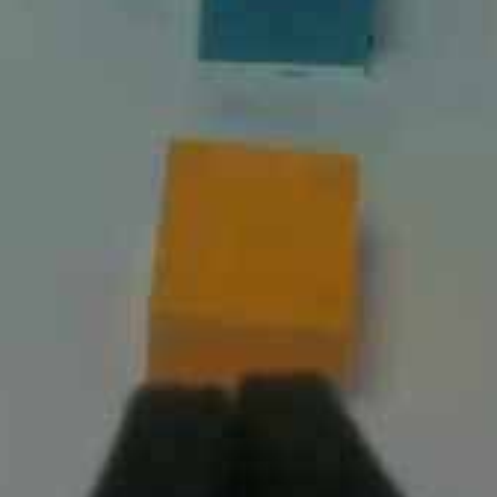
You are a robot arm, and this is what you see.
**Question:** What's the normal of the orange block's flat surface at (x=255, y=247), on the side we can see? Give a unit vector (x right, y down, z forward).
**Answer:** (0.07, -0.44, -0.90)

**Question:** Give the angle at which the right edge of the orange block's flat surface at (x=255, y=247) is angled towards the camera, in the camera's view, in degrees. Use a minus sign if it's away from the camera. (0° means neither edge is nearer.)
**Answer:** -5

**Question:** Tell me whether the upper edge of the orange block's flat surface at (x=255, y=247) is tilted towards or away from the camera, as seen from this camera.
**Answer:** away from the camera

